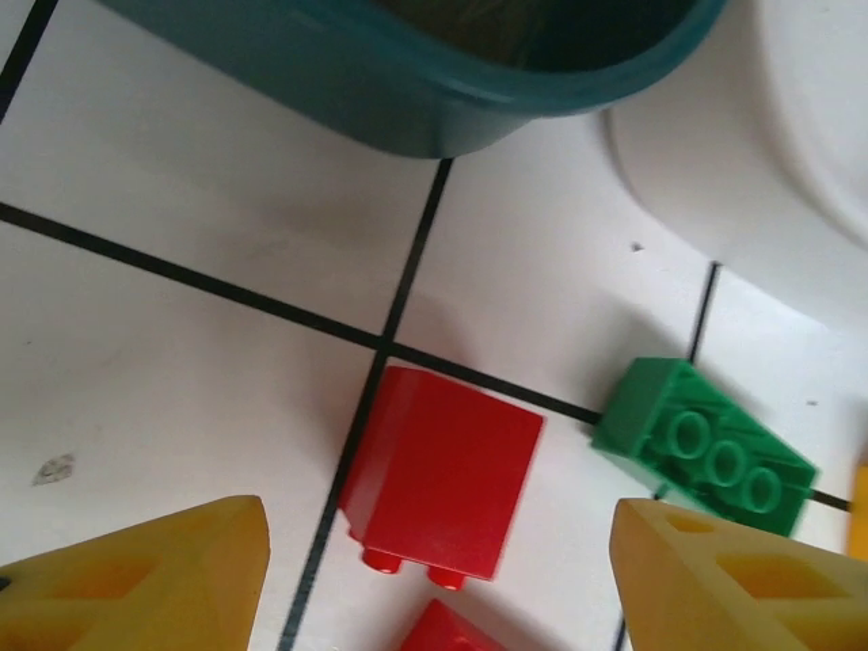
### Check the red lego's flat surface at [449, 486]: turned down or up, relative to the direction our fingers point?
Up

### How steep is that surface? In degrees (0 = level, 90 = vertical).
4°

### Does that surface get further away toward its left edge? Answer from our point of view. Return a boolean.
False

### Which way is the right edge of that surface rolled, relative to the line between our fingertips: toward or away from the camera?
Away

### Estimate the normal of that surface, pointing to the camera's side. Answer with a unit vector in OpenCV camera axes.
(0.28, -0.08, -0.96)

